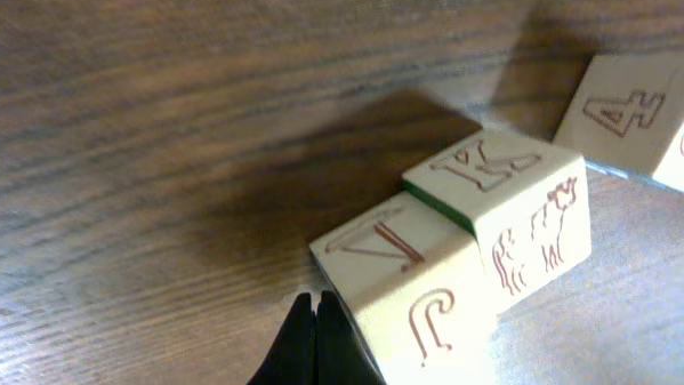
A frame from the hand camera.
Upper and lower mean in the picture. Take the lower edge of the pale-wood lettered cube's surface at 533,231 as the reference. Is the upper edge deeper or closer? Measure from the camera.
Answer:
Closer.
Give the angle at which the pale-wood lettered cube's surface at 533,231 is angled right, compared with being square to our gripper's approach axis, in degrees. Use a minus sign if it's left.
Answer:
19
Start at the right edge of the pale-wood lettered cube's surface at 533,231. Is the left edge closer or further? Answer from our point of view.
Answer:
Closer.
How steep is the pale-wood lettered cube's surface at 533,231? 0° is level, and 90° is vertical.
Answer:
2°.
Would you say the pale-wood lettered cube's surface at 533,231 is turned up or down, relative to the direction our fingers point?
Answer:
Up.
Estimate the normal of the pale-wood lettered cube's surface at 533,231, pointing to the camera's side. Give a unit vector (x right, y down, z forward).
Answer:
(0.38, 0.31, -0.87)
